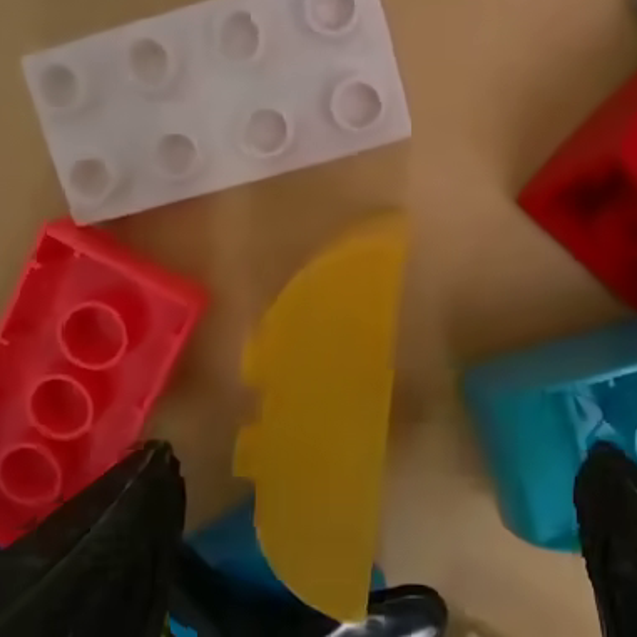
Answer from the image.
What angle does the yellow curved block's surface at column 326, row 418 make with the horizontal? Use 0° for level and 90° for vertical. 3 deg
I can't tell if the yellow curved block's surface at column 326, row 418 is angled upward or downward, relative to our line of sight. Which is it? downward
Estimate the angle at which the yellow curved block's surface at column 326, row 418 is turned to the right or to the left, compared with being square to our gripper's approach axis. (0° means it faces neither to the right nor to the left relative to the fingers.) to the left by 6 deg
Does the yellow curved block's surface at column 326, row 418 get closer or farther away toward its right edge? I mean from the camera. closer
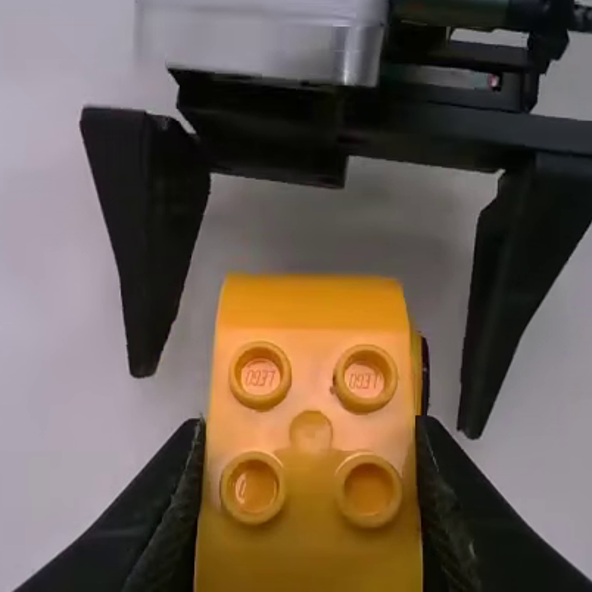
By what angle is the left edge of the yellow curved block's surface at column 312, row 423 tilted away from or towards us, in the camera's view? 0 deg
